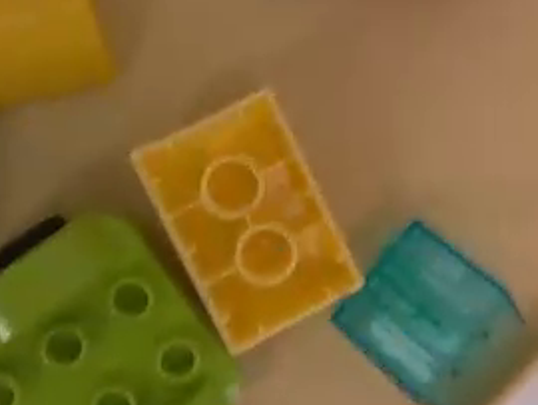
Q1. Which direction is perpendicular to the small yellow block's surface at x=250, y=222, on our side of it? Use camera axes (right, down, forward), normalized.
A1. x=0.01, y=0.01, z=-1.00

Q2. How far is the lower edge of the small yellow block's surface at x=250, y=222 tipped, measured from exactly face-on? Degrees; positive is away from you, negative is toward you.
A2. 2

